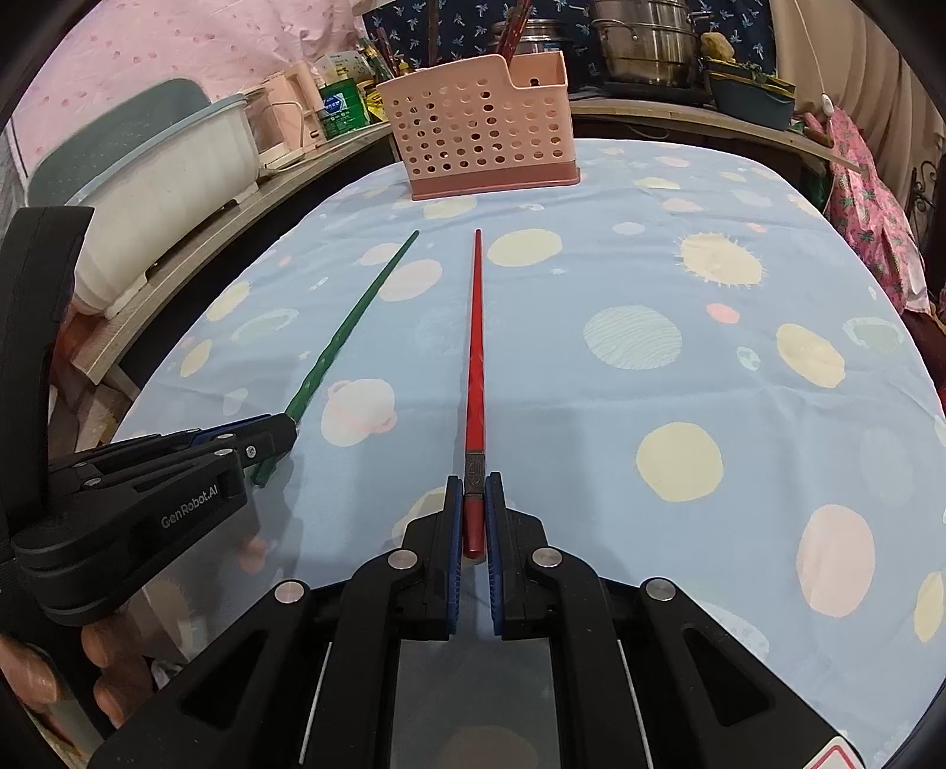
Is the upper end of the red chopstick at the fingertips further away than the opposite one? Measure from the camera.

yes

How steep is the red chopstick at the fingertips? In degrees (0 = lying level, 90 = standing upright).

3°

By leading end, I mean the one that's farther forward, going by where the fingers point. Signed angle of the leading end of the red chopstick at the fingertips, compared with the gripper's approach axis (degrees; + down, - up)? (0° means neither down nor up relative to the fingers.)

-33

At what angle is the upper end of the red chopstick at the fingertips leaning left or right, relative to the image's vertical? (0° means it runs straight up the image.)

1° right

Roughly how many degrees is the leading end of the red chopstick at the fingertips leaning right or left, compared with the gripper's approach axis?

1° right

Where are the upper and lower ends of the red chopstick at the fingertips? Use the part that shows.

[478, 229] and [473, 561]

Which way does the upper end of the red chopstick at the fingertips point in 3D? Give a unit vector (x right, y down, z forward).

[0.02, -0.72, 0.70]

